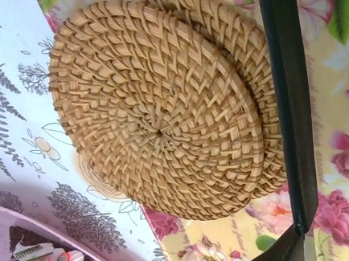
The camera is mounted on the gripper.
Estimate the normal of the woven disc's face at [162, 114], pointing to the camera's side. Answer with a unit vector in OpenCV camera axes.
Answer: (-0.55, 0.41, -0.73)
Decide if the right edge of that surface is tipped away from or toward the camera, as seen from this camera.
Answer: Toward
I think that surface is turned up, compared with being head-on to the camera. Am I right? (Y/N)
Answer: N
